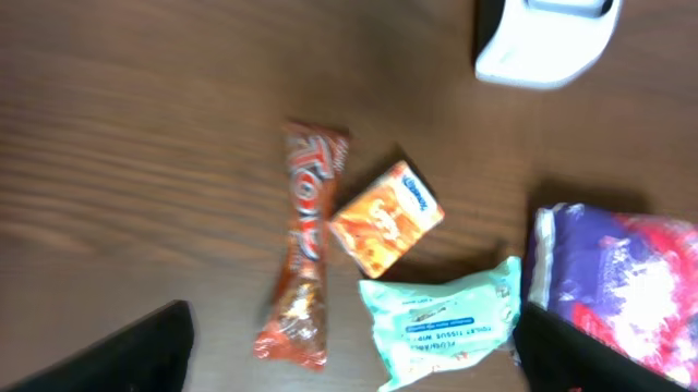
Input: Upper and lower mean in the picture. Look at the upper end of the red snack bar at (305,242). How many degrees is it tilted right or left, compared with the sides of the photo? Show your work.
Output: Ends: upper (319,125); lower (291,368)
Result: 7° right
